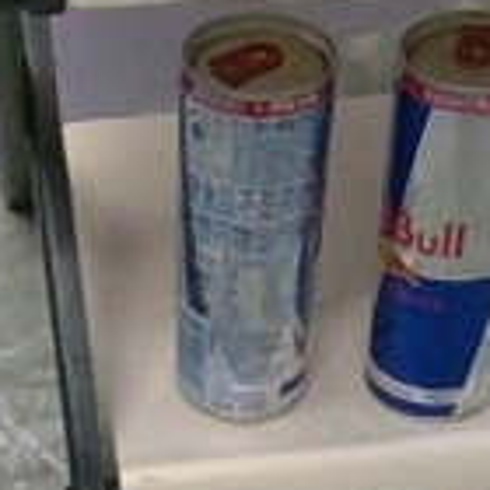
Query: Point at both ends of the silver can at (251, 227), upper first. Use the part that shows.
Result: (264, 15) and (239, 418)
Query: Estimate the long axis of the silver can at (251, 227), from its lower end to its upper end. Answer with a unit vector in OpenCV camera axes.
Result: [0.04, -0.85, -0.53]
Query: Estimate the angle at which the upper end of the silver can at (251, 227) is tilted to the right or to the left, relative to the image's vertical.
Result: 4° right
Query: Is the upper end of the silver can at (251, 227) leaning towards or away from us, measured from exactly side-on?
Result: towards
